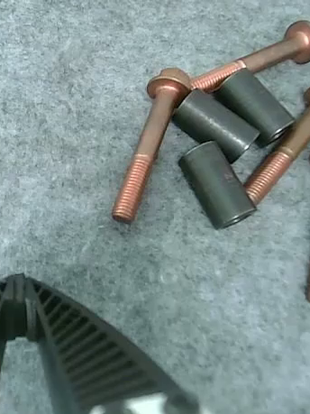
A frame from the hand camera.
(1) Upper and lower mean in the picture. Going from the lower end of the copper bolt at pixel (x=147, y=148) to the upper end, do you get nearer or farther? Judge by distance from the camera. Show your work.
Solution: Ends: upper (x=177, y=68); lower (x=120, y=221)
Axis, lower to upper (right, down, forward): [0.29, -0.86, 0.41]
Result: farther
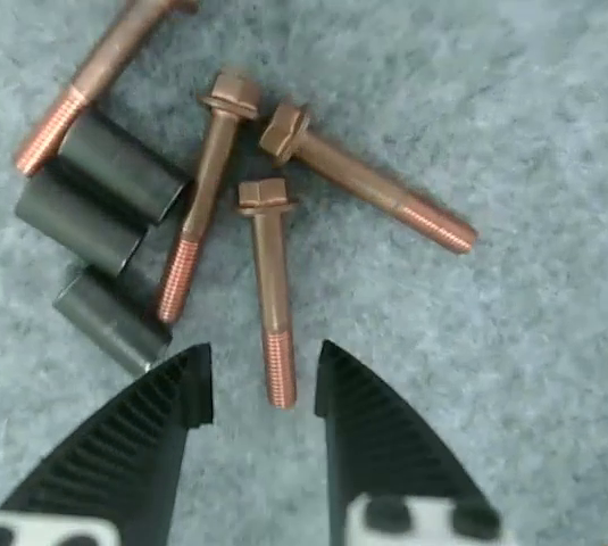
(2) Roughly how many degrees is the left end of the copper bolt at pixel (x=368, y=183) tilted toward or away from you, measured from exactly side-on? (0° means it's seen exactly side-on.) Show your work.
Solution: Ends: left (x=268, y=125); right (x=474, y=244)
Axis, right to left (right, down, forward): [-0.84, -0.44, -0.31]
Result: toward me by 20 degrees
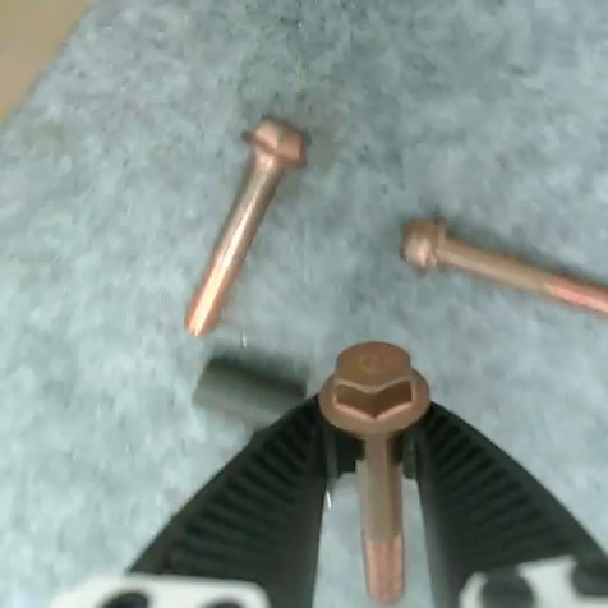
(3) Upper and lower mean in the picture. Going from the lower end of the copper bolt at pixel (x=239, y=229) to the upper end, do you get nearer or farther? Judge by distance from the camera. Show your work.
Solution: Ends: upper (x=286, y=124); lower (x=193, y=334)
Axis, lower to upper (right, down, forward): [0.41, -0.80, -0.43]
Result: nearer
